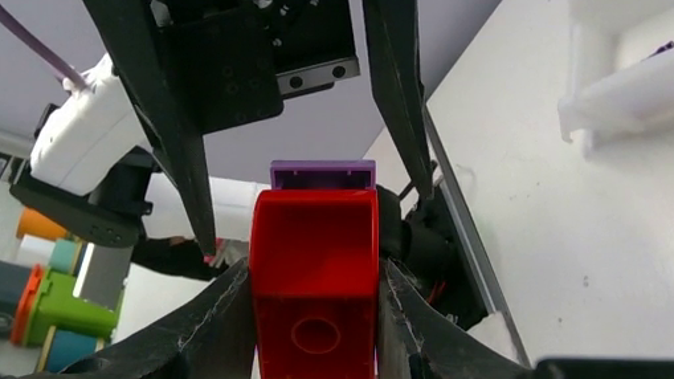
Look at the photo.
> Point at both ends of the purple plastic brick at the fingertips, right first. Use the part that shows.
375,173 and 271,177
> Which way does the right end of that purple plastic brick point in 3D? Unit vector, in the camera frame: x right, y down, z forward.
[1.00, -0.03, -0.06]
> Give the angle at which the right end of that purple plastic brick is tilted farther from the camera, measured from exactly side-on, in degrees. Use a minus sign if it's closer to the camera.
-5
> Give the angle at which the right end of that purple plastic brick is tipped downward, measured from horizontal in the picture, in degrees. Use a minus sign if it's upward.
-2
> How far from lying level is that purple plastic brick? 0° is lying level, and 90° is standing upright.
57 deg
